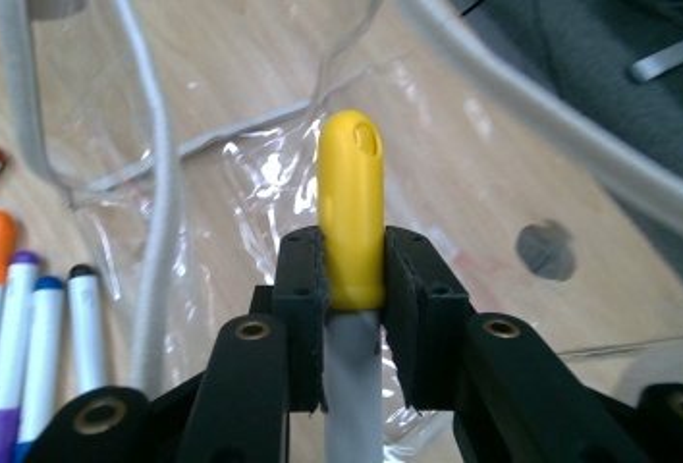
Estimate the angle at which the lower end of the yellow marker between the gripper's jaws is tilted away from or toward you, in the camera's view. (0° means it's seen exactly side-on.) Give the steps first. Ends: lower (x=357, y=308); upper (x=348, y=110)
Axis, upper to lower (right, down, forward): (0.04, 0.98, -0.20)
Result: 15 degrees toward me
